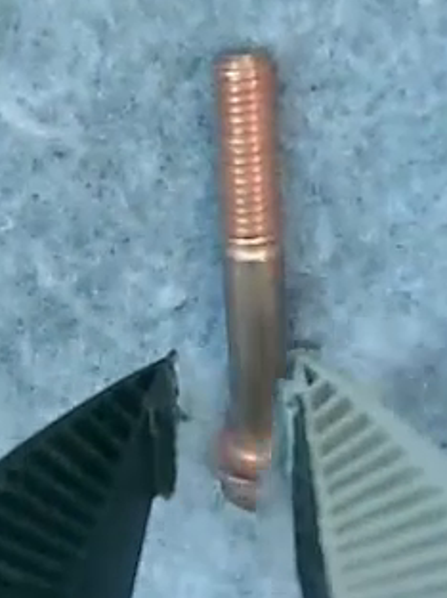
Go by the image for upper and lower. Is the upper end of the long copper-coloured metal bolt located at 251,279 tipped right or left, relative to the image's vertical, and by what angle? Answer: 0 degrees
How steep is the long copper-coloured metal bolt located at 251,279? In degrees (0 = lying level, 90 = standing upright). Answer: 2 degrees
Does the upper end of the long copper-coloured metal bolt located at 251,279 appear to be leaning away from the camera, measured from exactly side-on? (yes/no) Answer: no
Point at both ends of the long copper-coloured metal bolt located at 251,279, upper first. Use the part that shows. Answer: 249,52 and 253,509
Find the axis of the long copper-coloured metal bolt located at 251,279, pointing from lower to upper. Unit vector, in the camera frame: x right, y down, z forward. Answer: (-0.02, -0.90, -0.43)
